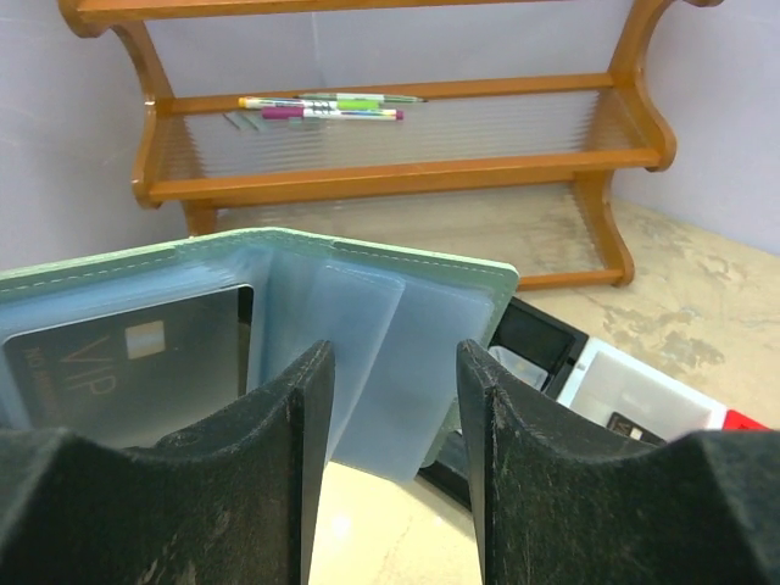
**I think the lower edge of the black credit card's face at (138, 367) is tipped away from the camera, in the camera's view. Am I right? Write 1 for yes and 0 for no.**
1

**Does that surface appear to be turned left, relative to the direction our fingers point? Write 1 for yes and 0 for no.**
0

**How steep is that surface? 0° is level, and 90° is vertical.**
76 degrees

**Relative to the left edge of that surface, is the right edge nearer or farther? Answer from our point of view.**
Farther

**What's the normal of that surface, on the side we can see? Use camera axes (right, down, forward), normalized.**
[0.55, 0.53, -0.65]

